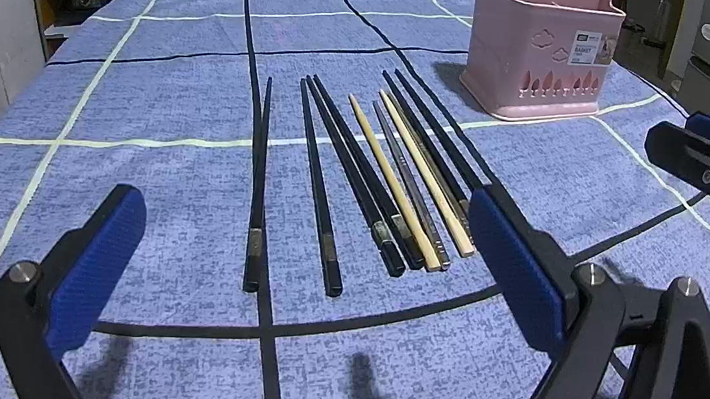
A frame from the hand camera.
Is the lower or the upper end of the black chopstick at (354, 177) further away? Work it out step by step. Ends: lower (400, 276); upper (308, 77)
Axis, upper to lower (right, down, forward): (0.29, 0.68, -0.67)
Result: Upper
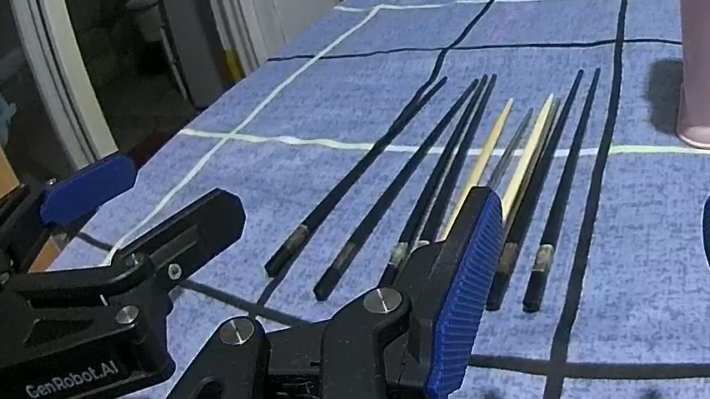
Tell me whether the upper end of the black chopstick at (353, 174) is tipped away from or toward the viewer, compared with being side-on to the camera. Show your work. Ends: upper (444, 76); lower (269, 275)
Axis, lower to upper (right, down, forward): (0.54, -0.62, 0.57)
Result: Away
